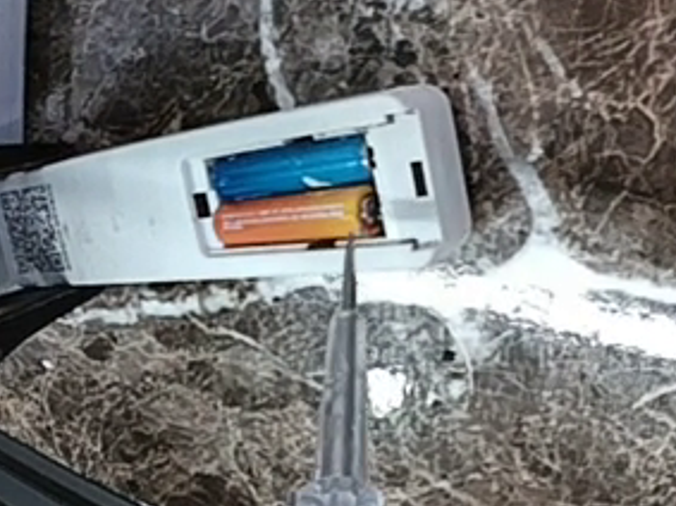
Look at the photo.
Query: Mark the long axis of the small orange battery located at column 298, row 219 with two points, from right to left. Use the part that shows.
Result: column 381, row 210 and column 214, row 229
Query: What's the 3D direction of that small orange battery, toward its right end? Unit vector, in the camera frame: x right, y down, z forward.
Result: (0.79, -0.06, -0.61)
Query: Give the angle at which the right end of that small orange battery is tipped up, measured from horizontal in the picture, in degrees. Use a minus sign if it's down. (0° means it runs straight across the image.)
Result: 7
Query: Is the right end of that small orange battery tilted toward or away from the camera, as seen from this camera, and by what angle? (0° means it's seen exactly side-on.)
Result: Toward the camera by 41°.
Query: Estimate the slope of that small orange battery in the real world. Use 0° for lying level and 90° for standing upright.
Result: 4°.
